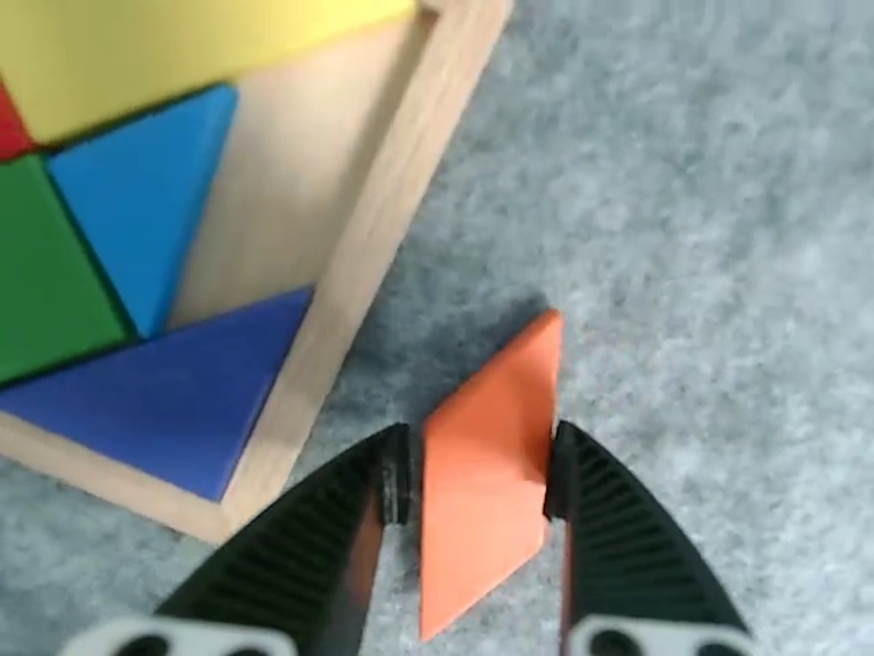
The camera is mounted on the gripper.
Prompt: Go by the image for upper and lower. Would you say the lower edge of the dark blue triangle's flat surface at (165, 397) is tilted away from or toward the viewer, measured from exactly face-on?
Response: away from the viewer

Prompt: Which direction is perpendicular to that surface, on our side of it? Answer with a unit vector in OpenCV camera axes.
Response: [-0.02, 0.27, -0.96]

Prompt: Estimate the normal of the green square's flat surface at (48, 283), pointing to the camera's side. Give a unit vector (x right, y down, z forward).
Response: [-0.04, 0.26, -0.96]

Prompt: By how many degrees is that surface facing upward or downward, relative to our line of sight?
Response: downward by 14 degrees

